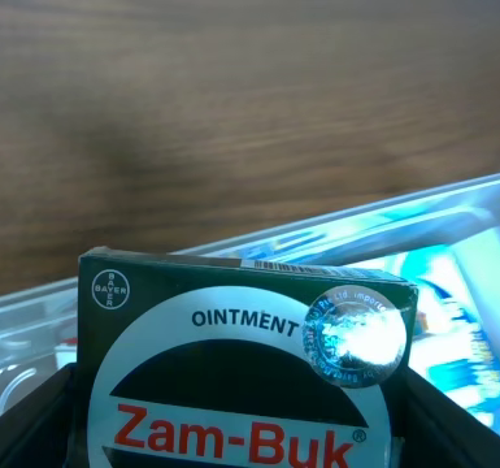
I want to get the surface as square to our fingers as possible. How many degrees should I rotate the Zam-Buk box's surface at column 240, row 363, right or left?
turn it 6 deg right
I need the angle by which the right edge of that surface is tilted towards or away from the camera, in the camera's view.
3 deg towards
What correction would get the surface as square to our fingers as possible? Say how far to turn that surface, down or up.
turn it 25 deg down
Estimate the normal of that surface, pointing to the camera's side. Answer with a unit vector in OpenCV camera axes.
(-0.02, 0.02, -1.00)
